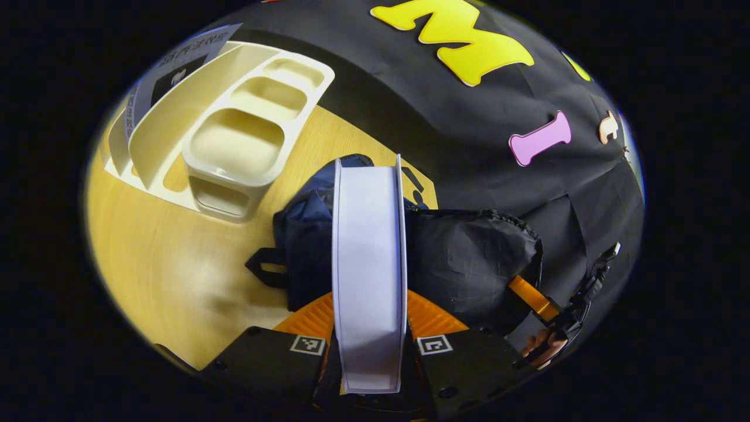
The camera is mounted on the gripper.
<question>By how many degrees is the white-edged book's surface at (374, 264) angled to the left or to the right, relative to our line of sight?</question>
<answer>1 deg left</answer>
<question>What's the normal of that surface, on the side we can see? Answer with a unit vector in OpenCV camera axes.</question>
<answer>(-0.01, -0.29, -0.96)</answer>
